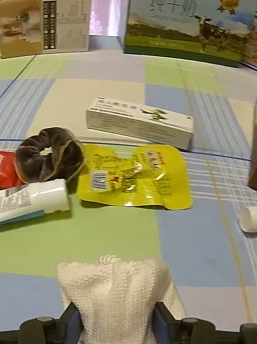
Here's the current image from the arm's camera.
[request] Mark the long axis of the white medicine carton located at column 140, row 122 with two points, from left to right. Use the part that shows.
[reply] column 85, row 111 and column 194, row 136
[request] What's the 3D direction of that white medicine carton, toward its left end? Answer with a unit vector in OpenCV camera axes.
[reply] (-0.97, -0.24, 0.08)
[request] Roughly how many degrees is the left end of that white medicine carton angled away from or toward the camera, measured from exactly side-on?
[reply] 5° away
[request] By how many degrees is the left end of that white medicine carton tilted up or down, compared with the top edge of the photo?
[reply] 13° up
